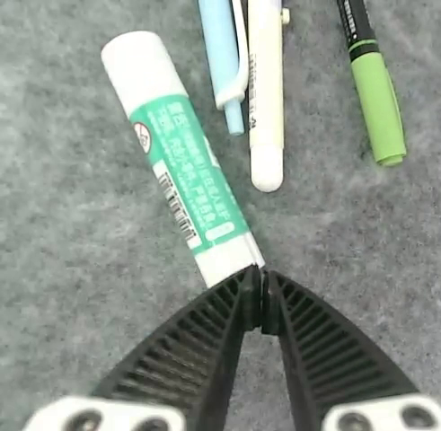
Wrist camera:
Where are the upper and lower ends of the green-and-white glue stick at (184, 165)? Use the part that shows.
(122, 34) and (237, 278)

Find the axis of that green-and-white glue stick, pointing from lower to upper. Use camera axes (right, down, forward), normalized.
[-0.42, -0.90, 0.10]

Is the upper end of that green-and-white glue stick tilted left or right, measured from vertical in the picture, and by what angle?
25° left

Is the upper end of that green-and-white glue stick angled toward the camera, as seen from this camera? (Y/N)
N

